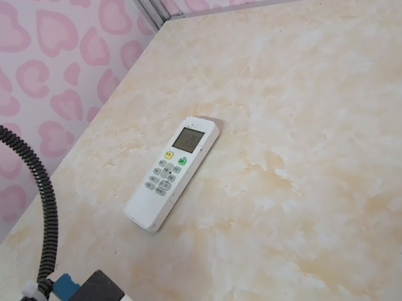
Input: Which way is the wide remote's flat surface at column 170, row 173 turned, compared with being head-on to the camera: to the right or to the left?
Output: Left.
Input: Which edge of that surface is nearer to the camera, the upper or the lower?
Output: Lower.
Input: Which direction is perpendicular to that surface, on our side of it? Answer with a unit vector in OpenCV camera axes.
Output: [-0.51, -0.58, -0.64]
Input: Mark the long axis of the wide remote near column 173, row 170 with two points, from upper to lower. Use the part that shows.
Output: column 207, row 117 and column 138, row 225
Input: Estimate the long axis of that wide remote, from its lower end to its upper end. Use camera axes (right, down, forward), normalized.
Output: [0.53, -0.80, 0.29]
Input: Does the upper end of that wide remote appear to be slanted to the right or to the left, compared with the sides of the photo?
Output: Right.
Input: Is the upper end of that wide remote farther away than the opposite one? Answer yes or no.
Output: Yes.
